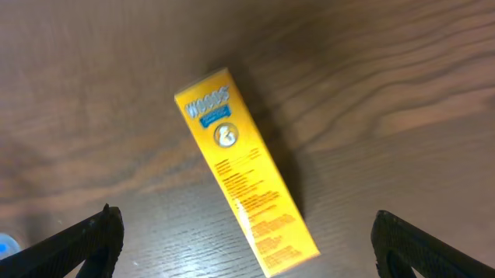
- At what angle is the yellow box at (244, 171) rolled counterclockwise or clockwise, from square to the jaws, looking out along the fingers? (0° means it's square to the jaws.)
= counterclockwise by 29 degrees
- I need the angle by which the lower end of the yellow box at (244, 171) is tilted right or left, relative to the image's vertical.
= right by 27 degrees
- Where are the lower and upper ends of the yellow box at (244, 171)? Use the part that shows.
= (294, 268) and (199, 81)
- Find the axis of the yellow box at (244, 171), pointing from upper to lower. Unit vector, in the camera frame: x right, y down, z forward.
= [0.45, 0.89, 0.00]
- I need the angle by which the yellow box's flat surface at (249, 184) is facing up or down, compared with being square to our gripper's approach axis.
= up by 24 degrees
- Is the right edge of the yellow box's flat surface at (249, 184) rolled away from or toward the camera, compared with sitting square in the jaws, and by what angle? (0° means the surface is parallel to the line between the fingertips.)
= toward by 2 degrees
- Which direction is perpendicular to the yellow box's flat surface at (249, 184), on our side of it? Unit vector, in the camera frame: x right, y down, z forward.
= [-0.04, 0.02, -1.00]
